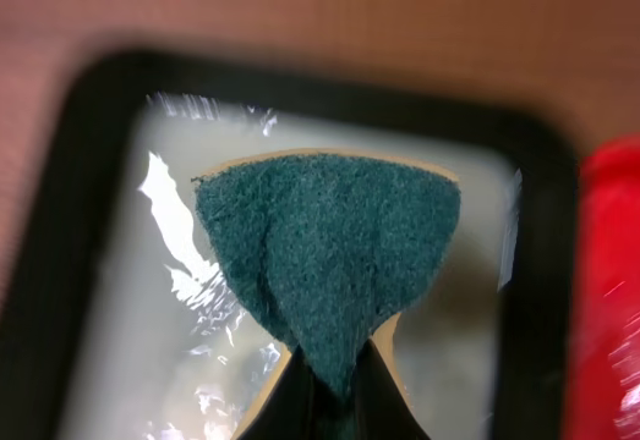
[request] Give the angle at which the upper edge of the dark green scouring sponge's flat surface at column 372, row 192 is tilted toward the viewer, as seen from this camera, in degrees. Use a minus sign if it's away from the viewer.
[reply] -4
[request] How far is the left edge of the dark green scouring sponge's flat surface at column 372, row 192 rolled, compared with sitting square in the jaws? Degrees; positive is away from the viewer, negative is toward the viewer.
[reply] -2
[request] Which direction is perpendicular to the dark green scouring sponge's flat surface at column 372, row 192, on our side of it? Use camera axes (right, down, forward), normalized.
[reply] [-0.01, 0.00, -1.00]
